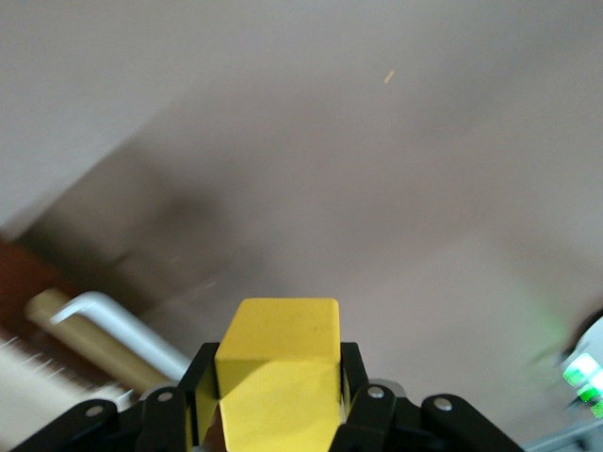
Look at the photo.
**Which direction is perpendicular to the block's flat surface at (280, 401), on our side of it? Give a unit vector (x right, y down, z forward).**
(-0.09, 0.25, -0.96)

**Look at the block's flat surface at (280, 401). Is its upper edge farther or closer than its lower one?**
closer

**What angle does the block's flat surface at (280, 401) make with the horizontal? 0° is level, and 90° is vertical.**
16°

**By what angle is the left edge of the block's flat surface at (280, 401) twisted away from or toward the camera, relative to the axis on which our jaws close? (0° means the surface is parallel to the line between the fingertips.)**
away by 6°

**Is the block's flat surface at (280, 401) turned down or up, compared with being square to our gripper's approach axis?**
down

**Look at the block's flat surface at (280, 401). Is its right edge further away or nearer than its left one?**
nearer

